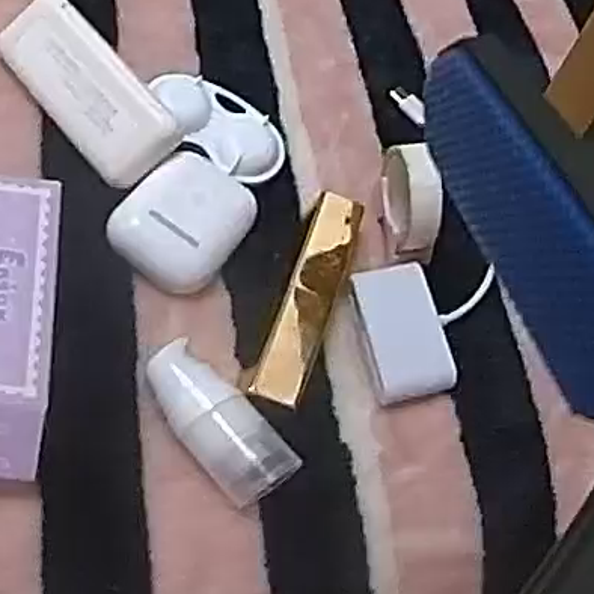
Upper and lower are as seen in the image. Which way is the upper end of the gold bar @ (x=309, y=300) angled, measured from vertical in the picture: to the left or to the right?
To the right

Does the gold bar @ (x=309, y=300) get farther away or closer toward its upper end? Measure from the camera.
Farther away

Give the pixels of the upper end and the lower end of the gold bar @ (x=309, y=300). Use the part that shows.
(x=345, y=196) and (x=268, y=402)

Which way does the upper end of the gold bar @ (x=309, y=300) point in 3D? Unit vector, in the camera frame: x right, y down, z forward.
(0.28, -0.84, 0.45)

